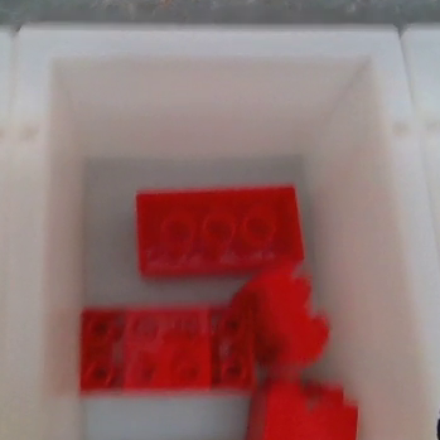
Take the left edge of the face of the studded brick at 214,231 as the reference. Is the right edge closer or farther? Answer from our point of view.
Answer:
farther
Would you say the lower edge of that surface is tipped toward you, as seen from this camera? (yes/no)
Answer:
yes
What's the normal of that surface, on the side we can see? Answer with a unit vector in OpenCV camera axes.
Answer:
(0.16, -0.19, -0.97)
